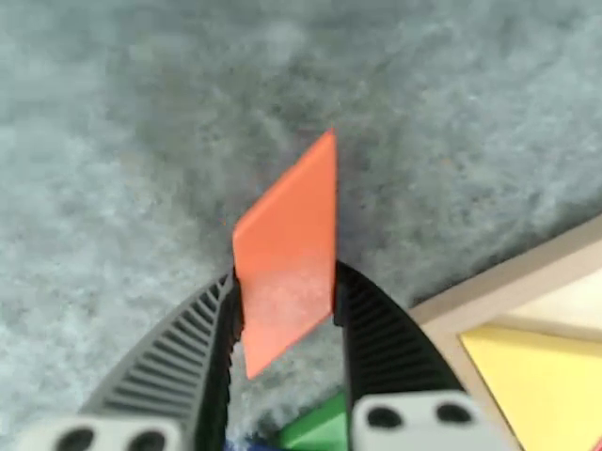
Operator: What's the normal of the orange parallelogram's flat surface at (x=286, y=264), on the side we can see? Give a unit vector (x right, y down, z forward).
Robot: [-0.04, 0.44, -0.90]
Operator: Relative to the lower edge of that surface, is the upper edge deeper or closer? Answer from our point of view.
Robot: Closer.
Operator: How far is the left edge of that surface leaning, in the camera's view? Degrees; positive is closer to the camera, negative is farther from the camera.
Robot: -5
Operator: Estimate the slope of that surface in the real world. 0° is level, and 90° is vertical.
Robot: 4 deg.
